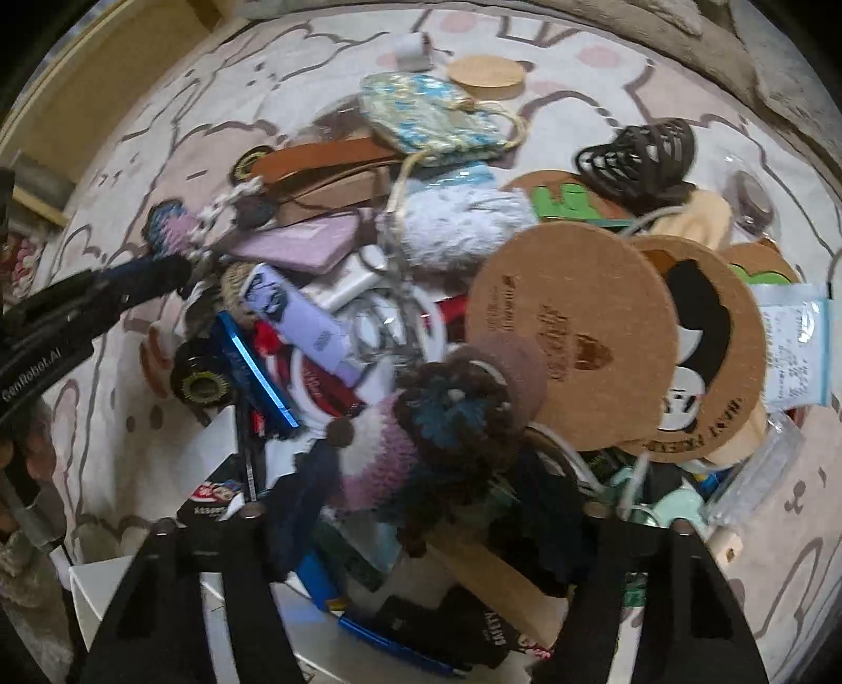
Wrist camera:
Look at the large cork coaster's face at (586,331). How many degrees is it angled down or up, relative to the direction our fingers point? down by 4°
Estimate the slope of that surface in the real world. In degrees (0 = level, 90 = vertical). 40°
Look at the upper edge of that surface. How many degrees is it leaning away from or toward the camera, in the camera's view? toward the camera by 9°
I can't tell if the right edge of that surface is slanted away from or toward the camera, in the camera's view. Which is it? toward the camera
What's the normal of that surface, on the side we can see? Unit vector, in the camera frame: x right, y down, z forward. [-0.67, 0.19, -0.72]
